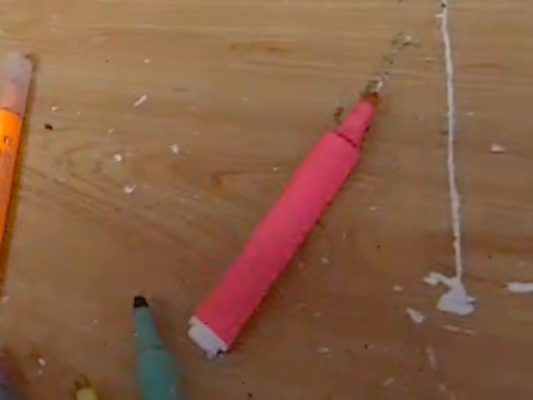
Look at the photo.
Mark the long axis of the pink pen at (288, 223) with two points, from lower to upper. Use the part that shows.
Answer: (200, 348) and (378, 95)
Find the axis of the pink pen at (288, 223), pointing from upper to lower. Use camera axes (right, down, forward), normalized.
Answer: x=-0.56, y=0.77, z=-0.30
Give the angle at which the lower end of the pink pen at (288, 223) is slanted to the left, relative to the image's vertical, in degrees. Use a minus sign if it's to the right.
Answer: 35
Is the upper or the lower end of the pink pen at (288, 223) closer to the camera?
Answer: lower
